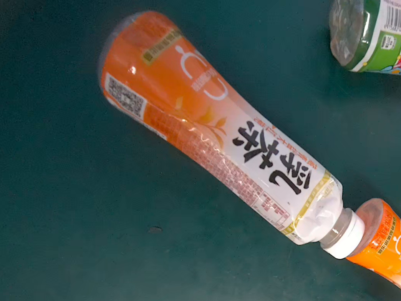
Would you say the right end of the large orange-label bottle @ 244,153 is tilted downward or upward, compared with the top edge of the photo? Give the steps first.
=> Ends: right 332,226; left 107,41
Result: Downward
